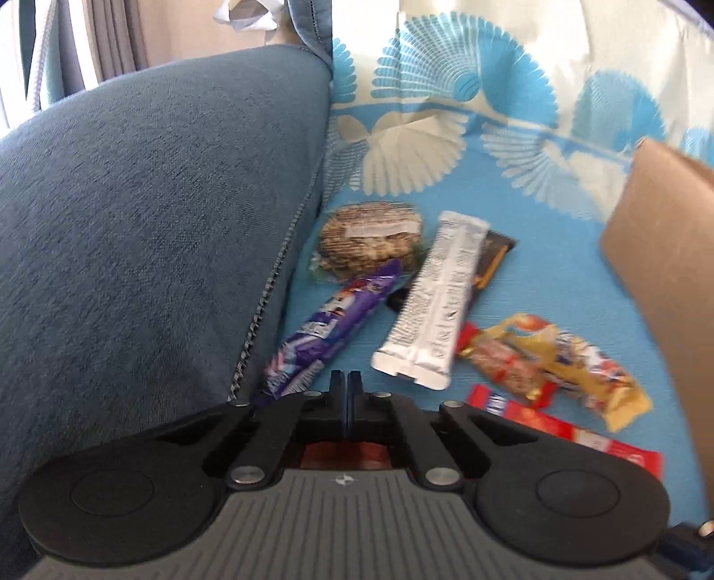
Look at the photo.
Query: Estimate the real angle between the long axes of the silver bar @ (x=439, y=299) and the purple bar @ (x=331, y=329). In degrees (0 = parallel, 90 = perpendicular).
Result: 11°
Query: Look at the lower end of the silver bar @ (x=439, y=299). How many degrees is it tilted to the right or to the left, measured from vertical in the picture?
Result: left by 21°
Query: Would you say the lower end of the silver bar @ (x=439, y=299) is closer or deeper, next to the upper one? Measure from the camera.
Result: closer
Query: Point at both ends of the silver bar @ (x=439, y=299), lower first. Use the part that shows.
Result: (x=405, y=382) and (x=468, y=214)
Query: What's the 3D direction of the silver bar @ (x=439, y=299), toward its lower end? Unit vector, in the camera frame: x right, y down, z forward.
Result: x=-0.42, y=0.65, z=-0.64
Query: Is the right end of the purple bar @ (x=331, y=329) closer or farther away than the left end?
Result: farther away
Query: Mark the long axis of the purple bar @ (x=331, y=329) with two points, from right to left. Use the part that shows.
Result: (x=401, y=260) and (x=261, y=397)
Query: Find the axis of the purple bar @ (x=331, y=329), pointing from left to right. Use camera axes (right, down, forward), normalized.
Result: x=0.57, y=-0.54, z=0.61
